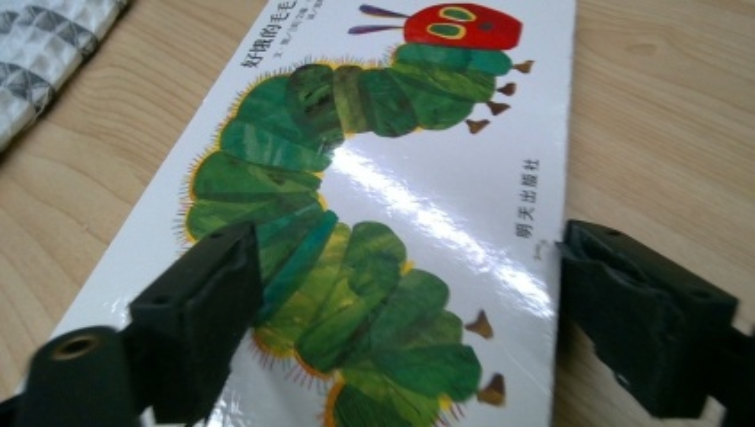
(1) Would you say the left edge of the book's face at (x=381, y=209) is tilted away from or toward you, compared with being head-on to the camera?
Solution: Away.
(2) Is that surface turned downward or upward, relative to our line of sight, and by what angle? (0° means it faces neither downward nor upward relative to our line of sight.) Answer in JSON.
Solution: {"direction": "up", "degrees": 30}
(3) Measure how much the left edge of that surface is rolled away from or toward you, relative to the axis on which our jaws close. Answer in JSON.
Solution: {"direction": "away", "degrees": 9}
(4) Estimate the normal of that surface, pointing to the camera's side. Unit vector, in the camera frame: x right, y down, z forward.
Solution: (-0.14, -0.49, -0.86)
